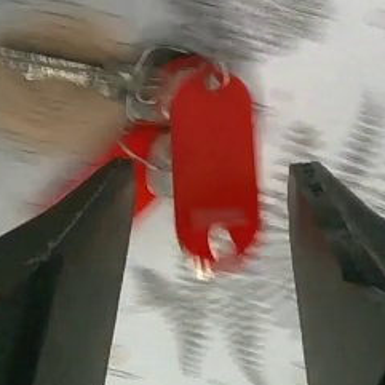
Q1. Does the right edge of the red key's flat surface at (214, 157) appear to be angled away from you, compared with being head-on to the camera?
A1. yes

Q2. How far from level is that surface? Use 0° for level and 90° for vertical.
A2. 28 degrees

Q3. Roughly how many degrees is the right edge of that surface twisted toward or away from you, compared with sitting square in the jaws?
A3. away by 13 degrees

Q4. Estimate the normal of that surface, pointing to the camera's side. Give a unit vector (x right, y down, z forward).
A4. [0.19, 0.04, -0.98]

